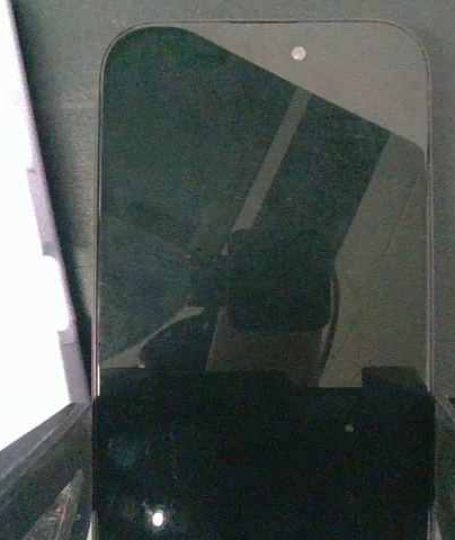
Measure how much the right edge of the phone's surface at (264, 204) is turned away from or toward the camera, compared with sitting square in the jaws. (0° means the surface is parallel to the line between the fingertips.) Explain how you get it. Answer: Normal (right, down, forward): [-0.09, -0.04, -1.00]
Line between the fingertips: [1.00, -0.01, -0.07]
Result: toward the camera by 1 deg
